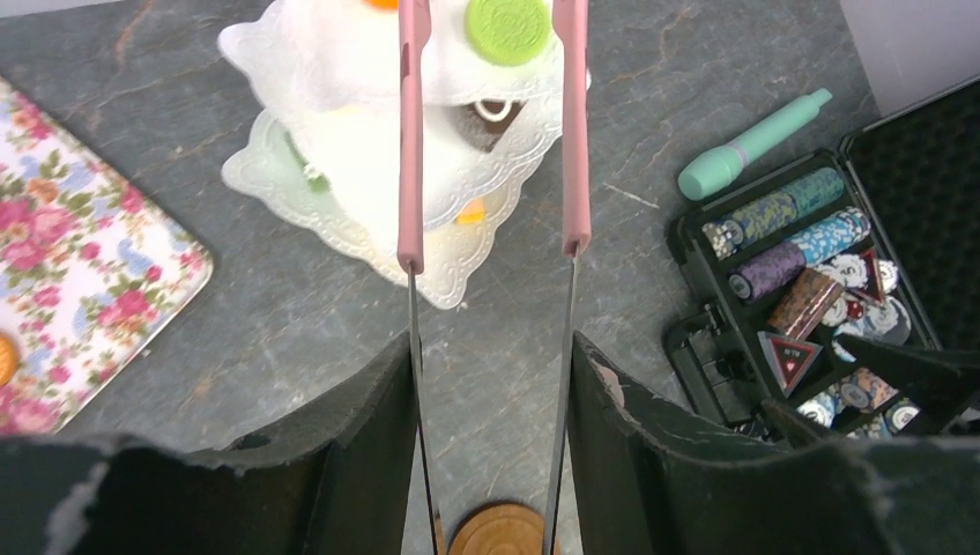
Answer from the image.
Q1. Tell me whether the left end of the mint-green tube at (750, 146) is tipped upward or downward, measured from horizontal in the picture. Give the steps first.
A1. Ends: left (682, 192); right (829, 92)
Result: down

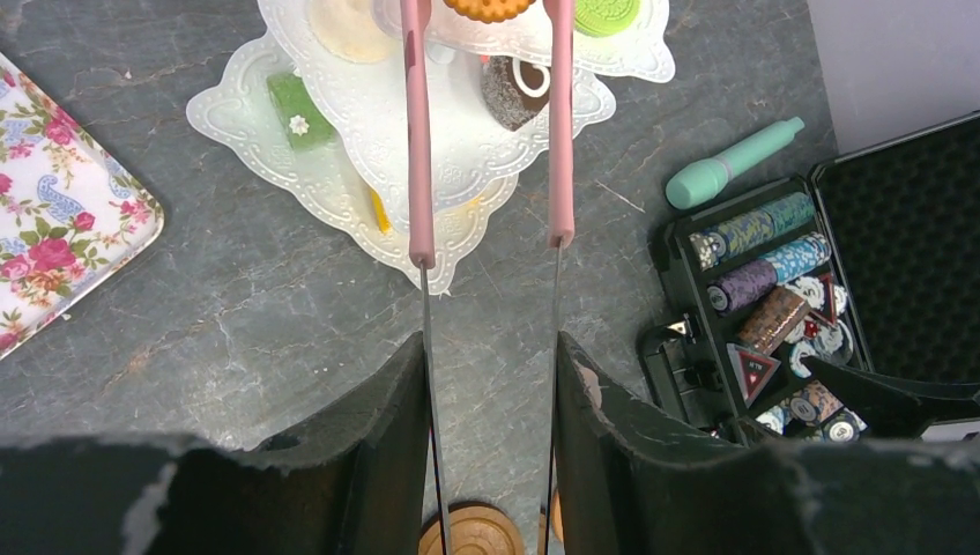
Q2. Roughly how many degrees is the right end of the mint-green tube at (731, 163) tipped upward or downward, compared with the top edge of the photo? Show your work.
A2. Ends: right (802, 122); left (668, 200)
Result: 30 deg up

